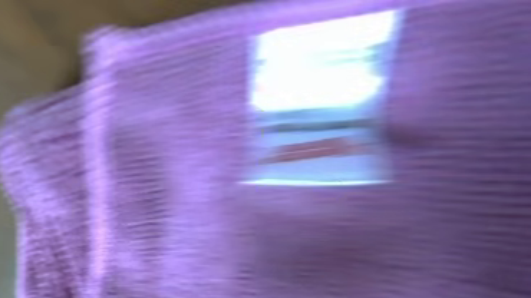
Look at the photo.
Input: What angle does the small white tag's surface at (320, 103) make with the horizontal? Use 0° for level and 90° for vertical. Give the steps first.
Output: Normal (right, down, forward): [-0.14, 0.02, -0.99]
Up: [-0.16, 0.07, -0.98]
Result: 3°
